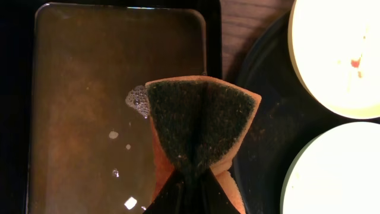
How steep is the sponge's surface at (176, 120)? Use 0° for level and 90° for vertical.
9°
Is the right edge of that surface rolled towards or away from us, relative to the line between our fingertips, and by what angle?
Towards by 2°
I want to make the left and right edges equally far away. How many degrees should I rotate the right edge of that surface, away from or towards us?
Turn it away from us by 6°
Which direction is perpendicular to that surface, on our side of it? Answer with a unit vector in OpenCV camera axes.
(-0.04, -0.12, -0.99)
